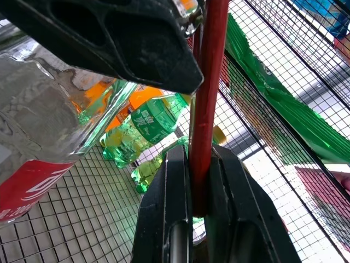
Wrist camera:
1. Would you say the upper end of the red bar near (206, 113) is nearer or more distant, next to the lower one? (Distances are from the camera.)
Nearer.
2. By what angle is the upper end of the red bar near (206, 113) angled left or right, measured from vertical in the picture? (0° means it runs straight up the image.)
6° right.
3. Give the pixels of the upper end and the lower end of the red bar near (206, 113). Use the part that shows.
(217, 0) and (195, 216)
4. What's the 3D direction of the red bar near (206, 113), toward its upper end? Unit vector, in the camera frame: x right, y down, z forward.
(0.07, -0.97, -0.21)
